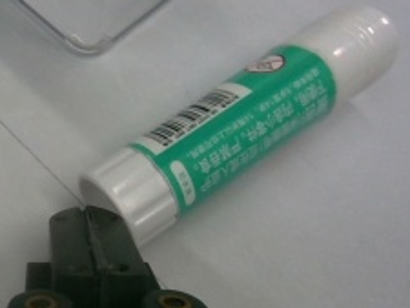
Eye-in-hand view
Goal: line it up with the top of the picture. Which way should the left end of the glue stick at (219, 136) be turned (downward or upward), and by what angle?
Turn it 35° up.
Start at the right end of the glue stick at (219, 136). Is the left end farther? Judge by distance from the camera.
No.
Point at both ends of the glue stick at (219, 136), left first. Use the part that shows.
(99, 221) and (387, 18)
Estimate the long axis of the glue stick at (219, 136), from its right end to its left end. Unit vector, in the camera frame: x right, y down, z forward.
x=-0.71, y=0.52, z=-0.48
